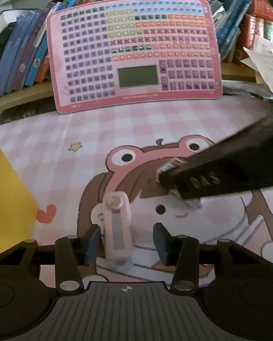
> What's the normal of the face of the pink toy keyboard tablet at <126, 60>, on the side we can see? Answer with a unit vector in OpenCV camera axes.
[0.02, 0.37, -0.93]
